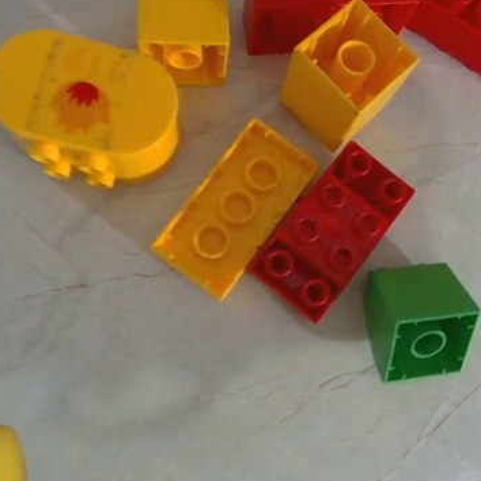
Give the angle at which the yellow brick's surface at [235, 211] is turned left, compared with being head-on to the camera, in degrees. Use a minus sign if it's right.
1
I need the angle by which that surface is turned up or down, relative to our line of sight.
up by 18°
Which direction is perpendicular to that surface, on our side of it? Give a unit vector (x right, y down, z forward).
(-0.01, -0.26, -0.96)
